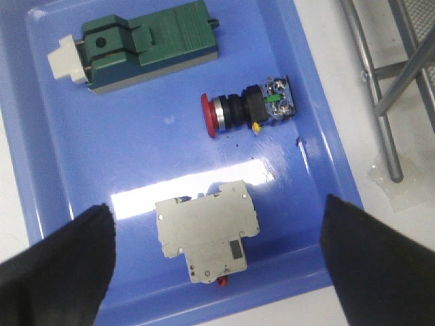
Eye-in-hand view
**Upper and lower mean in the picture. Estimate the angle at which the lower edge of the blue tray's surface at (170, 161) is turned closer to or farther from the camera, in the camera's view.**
Closer to the camera by 5°.

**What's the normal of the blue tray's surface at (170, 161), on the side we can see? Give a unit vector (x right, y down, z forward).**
(-0.04, -0.08, -1.00)

